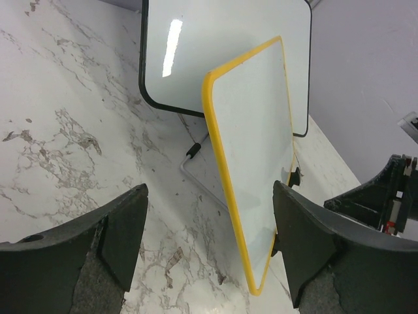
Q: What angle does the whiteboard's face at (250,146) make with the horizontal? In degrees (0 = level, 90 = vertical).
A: 35 degrees
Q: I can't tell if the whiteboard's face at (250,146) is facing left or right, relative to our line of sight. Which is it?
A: Right
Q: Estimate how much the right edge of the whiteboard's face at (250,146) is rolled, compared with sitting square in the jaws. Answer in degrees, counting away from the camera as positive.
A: 64
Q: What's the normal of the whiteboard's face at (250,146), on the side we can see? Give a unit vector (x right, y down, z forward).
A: x=0.89, y=-0.05, z=-0.46
